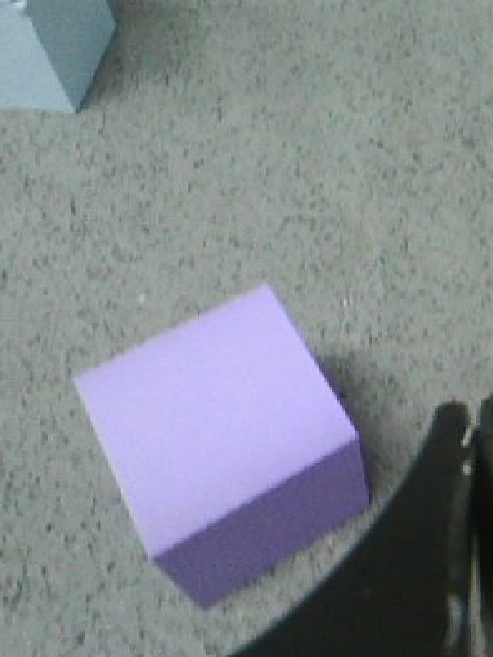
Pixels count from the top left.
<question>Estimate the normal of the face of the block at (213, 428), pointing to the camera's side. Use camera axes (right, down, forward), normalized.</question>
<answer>(-0.16, -0.47, -0.87)</answer>
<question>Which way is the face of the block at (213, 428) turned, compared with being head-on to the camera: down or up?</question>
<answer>Up</answer>
